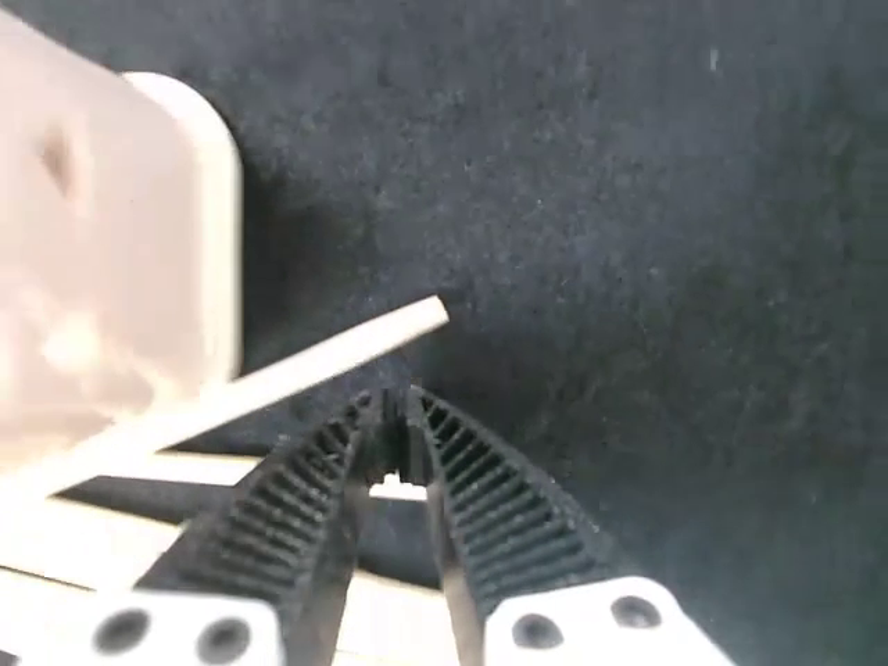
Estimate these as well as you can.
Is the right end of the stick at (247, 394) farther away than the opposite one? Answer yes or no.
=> no
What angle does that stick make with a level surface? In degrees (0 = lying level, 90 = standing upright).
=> 1 degree
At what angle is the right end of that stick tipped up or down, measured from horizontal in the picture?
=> 24 degrees up
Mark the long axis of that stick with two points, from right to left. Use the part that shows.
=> (443, 306) and (2, 505)
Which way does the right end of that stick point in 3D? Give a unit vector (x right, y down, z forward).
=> (0.90, -0.40, -0.20)
